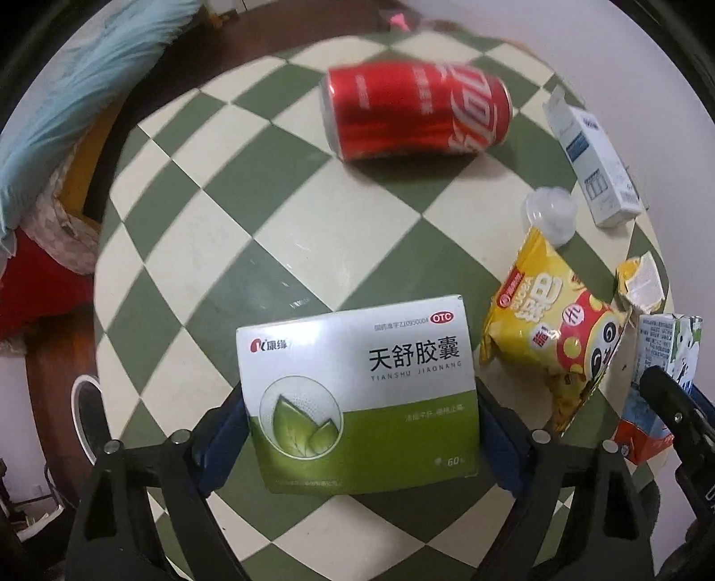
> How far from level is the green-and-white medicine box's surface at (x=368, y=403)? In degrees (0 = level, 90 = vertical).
2 deg
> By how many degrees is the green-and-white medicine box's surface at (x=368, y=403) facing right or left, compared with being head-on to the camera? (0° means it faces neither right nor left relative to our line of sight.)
left by 1 deg
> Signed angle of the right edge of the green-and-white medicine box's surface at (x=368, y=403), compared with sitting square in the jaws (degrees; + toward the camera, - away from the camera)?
4
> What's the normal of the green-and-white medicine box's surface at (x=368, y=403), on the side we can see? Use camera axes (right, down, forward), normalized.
x=-0.06, y=-0.20, z=-0.98
